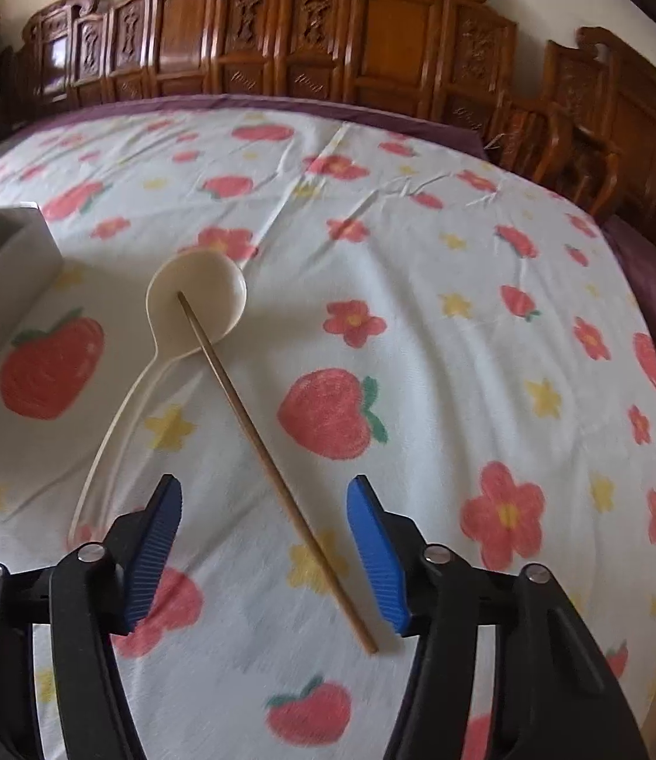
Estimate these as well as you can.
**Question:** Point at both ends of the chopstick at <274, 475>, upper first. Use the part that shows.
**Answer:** <178, 291> and <374, 653>

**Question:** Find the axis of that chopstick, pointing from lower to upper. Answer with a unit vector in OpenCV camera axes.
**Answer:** [-0.52, -0.77, 0.36]

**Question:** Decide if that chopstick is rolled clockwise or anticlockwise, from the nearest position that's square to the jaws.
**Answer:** Anticlockwise

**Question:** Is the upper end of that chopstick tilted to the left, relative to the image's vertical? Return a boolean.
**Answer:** True

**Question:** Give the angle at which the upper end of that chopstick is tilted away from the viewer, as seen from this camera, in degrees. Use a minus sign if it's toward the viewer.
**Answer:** 18

